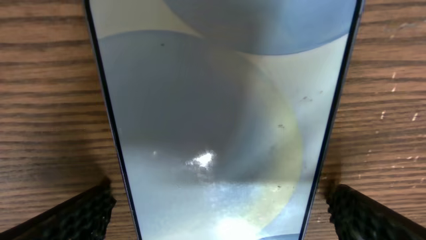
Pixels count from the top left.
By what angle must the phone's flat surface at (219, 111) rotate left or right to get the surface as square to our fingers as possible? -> Turn it 1° left
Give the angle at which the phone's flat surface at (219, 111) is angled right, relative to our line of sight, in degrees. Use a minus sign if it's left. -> 3
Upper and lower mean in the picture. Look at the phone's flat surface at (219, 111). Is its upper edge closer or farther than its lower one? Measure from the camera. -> Closer
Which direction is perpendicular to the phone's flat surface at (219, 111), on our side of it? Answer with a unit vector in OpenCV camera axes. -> x=0.02, y=0.42, z=-0.91
